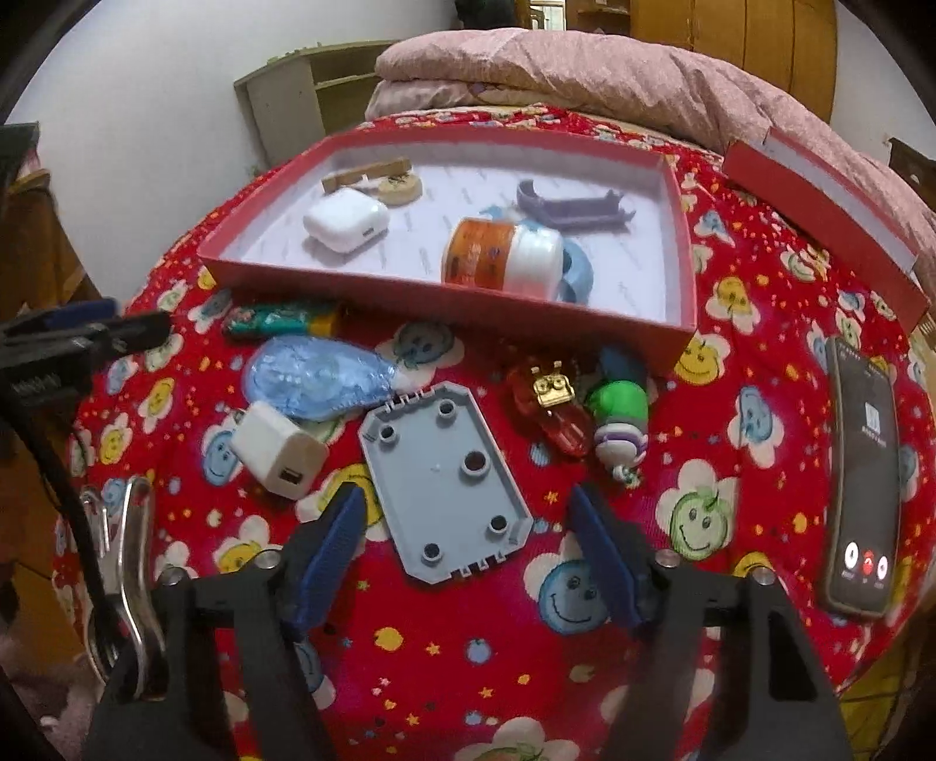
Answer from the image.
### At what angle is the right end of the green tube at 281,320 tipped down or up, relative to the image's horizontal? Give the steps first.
Ends: right 338,317; left 224,324
Result: Up by 4 deg.

